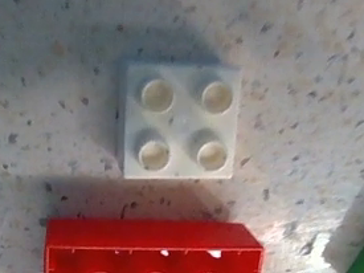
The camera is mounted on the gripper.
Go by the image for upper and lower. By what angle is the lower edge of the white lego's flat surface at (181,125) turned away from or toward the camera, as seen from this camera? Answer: 10° away from the camera
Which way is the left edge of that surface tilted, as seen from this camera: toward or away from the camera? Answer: Toward the camera
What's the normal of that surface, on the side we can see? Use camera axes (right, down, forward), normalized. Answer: [0.17, 0.19, -0.97]
